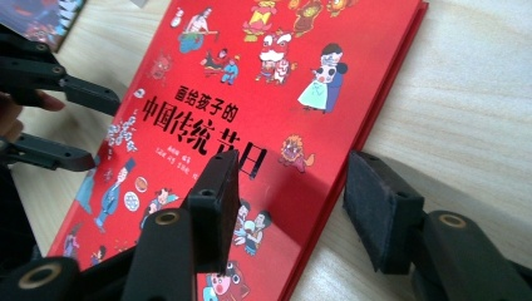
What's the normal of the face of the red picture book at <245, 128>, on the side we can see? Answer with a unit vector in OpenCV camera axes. x=-0.52, y=-0.26, z=-0.81
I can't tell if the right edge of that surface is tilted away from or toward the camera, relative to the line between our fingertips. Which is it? Toward the camera
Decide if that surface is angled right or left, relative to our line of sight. Left
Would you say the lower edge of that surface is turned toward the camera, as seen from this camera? Yes
